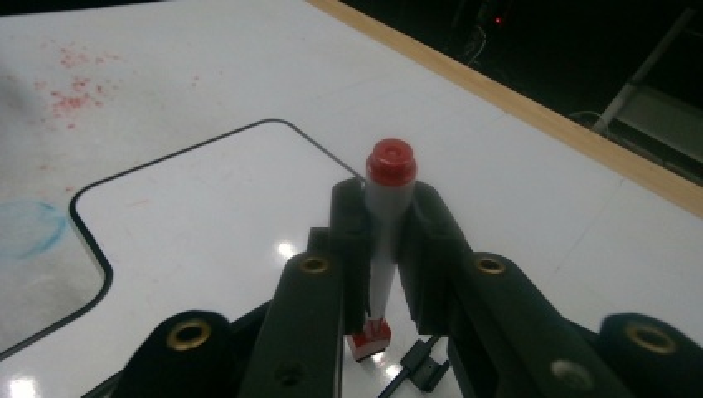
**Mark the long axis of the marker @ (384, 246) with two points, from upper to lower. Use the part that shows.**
(392, 139) and (376, 362)

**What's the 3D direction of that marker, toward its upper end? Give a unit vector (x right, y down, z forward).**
(-0.01, -0.79, -0.61)

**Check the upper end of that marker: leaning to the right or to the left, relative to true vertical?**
to the left

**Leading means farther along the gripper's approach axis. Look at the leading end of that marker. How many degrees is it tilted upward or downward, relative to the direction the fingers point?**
70° downward

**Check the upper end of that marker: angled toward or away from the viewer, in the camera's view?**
toward the viewer

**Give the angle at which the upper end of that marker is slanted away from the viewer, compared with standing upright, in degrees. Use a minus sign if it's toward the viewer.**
4

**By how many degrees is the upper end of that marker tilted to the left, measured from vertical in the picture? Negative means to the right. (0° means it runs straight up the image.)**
-4

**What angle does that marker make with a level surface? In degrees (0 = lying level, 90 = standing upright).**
78°

